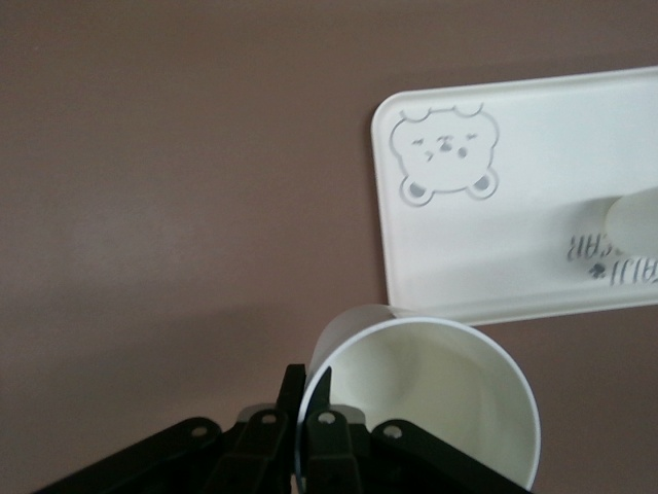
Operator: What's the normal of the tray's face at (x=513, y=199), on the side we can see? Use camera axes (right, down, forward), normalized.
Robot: (0.03, 0.03, -1.00)
